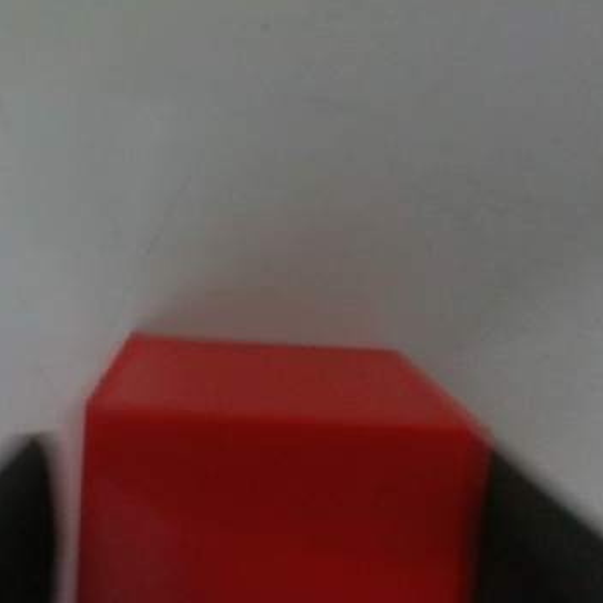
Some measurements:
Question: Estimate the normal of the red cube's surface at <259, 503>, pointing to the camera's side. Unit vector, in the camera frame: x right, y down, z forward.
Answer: [0.15, 0.11, -0.98]

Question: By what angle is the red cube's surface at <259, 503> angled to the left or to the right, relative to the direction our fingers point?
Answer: 2 degrees to the right

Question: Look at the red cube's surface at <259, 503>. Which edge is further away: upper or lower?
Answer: the lower edge

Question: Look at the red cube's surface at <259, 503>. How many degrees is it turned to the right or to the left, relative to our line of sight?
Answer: 6 degrees to the right

